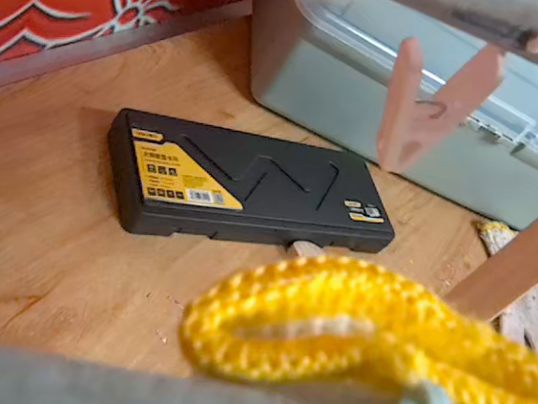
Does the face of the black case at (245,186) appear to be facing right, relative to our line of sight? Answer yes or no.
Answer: Yes.
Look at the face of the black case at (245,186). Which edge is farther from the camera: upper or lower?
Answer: Upper.
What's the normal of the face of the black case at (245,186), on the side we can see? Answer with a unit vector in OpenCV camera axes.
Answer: [0.53, -0.57, -0.63]
